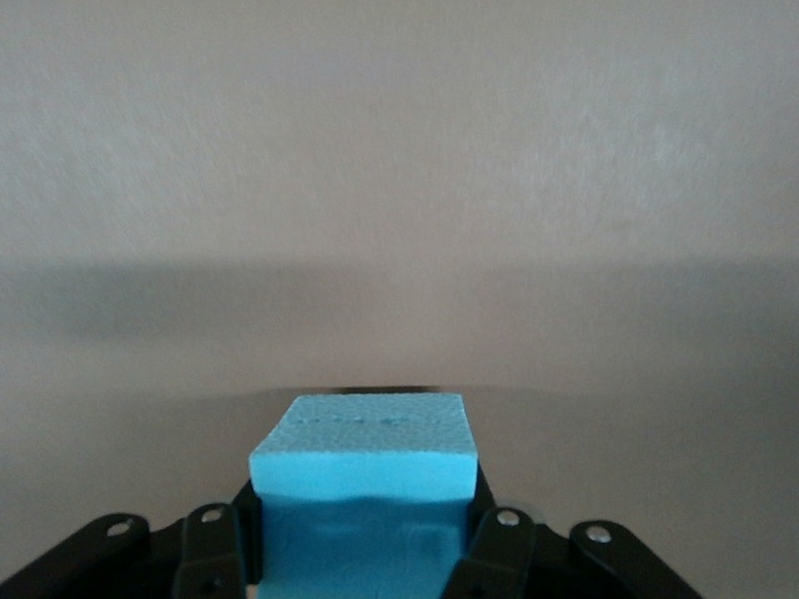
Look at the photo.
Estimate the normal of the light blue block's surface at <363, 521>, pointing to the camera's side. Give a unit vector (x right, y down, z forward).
[-0.02, 0.12, -0.99]

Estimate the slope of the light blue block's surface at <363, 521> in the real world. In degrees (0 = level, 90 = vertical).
2°

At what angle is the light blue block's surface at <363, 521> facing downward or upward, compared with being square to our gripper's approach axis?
down by 3°

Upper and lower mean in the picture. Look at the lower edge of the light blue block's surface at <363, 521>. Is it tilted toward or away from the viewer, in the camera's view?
away

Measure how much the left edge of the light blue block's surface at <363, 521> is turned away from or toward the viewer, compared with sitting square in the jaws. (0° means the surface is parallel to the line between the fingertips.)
away by 1°

